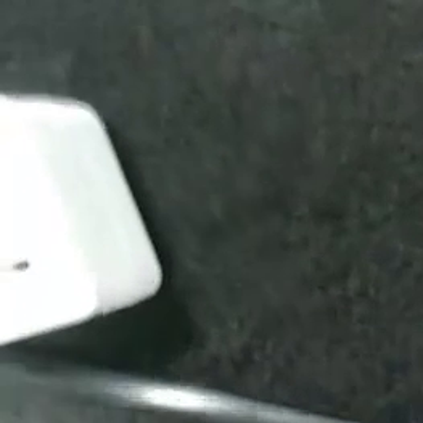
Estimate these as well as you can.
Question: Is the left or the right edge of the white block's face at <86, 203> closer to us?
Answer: the left edge

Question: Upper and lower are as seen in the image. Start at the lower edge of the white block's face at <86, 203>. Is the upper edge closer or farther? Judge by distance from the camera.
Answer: farther

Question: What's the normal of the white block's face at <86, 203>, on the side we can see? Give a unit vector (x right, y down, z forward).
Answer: x=0.79, y=-0.27, z=-0.55

